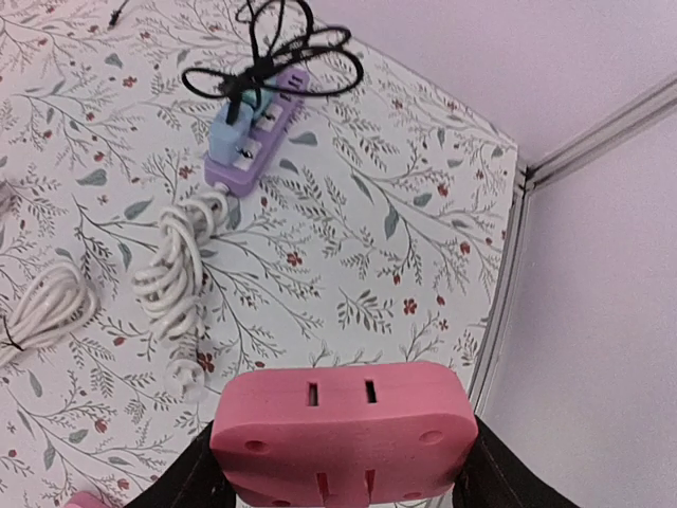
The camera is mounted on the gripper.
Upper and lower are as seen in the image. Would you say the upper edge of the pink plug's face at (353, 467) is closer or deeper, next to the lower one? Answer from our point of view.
Closer
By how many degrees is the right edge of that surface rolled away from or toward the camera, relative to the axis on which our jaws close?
Away by 4°
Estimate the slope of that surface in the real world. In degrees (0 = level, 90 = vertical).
41°
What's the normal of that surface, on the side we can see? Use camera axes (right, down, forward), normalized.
x=0.06, y=0.40, z=-0.92
